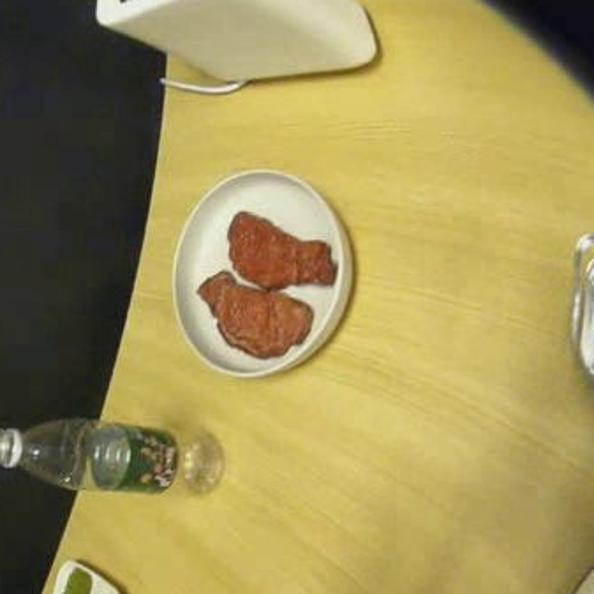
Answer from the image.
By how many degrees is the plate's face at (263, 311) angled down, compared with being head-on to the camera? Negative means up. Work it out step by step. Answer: Normal (right, down, forward): [-0.57, -0.19, -0.80]
Result: -12
